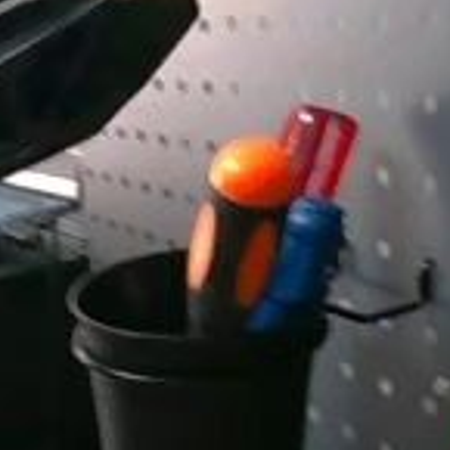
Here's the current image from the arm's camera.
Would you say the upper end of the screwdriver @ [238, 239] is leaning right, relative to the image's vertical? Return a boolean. True
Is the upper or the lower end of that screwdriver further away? The lower end.
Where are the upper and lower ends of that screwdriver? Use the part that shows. [263, 137] and [213, 337]
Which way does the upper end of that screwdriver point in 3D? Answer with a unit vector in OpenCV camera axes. [0.20, -0.92, -0.35]
